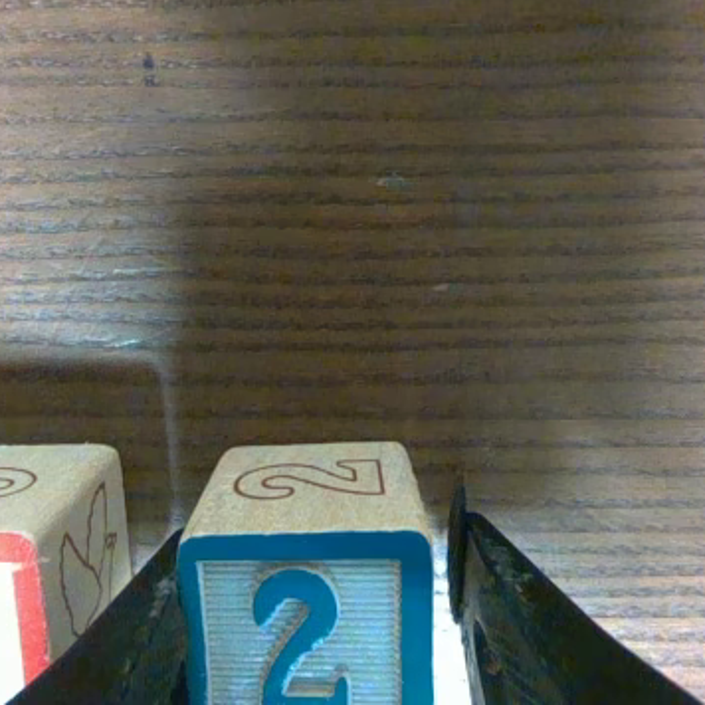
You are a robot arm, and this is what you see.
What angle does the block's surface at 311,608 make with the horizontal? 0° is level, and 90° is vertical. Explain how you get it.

Normal (right, down, forward): x=0.06, y=0.17, z=-0.98
Up: x=0.03, y=0.20, z=-0.98
Result: 3 degrees.

